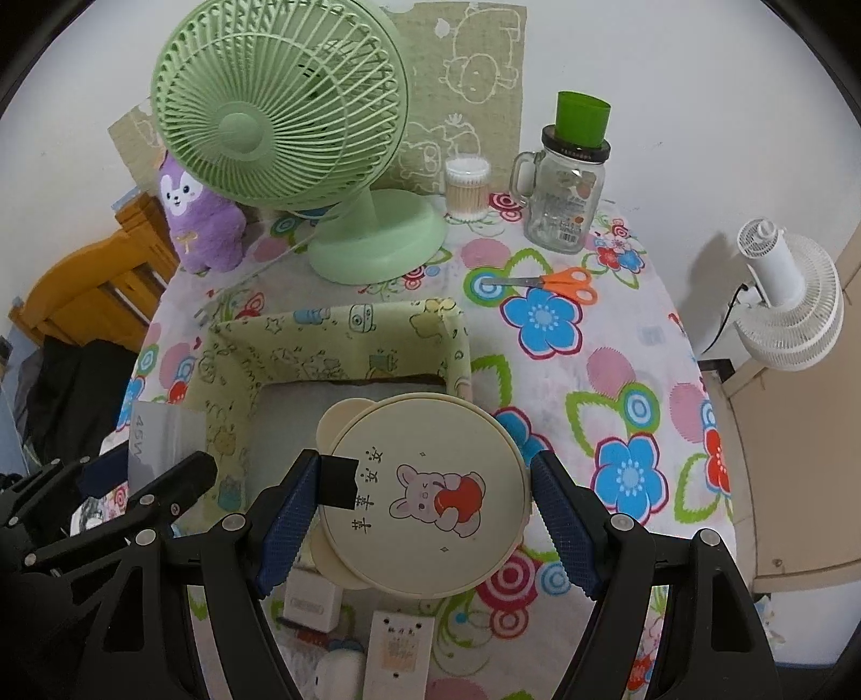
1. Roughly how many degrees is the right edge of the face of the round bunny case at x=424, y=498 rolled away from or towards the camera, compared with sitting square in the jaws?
away from the camera by 3°
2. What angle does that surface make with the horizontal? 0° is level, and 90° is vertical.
9°
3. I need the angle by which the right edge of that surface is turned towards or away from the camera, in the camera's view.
away from the camera by 2°
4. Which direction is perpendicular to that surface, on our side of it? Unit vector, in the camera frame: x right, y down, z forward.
[0.05, -0.43, -0.90]
